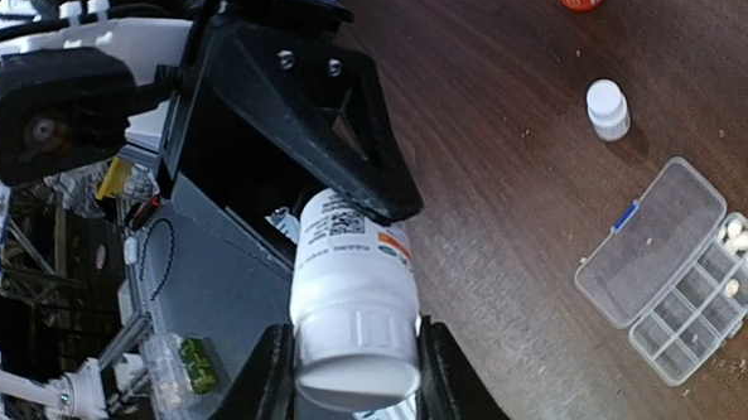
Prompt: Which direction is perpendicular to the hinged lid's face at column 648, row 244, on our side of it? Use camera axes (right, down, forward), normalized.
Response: [-0.60, -0.19, -0.78]

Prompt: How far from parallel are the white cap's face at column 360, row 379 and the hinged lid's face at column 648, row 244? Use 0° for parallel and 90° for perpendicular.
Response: 59 deg

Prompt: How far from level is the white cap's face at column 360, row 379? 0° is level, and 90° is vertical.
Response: 57 deg

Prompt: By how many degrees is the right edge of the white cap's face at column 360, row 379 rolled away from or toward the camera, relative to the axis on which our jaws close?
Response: 1 deg away from the camera

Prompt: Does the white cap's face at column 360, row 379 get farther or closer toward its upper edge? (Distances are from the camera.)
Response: closer

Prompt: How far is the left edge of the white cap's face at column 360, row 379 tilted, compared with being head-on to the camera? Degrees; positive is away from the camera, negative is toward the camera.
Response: -4

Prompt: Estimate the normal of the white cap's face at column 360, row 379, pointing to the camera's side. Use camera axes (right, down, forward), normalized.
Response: [0.07, 0.53, -0.85]

